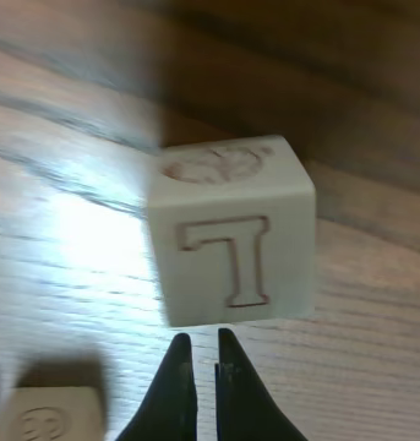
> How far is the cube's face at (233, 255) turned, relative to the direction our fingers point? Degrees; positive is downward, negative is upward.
1
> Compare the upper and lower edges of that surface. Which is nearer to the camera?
upper
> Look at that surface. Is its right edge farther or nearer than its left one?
farther
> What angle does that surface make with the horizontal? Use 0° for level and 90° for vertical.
4 deg
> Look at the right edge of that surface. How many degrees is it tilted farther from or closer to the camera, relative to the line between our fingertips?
3 deg farther
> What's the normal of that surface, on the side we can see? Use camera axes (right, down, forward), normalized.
(0.07, 0.44, -0.90)
